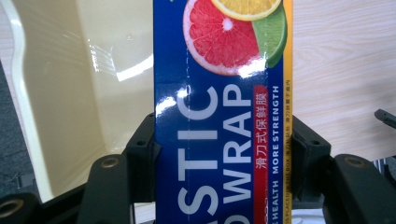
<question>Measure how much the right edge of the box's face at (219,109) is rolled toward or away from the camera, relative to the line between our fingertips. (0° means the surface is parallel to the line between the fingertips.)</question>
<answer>1 degree away from the camera</answer>
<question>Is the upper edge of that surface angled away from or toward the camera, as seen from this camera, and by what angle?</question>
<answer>0 degrees</answer>
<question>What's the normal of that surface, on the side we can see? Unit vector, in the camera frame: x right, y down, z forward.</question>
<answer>x=0.02, y=0.02, z=-1.00</answer>
